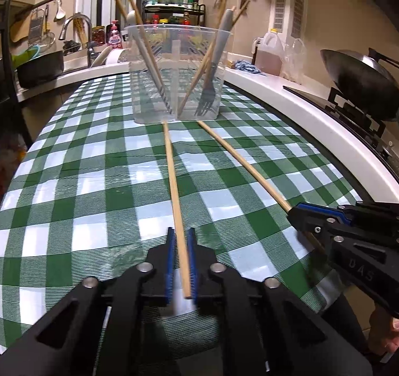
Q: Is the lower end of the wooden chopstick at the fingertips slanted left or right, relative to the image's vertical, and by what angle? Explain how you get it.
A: Ends: lower 189,298; upper 165,120
Result: 8° right.
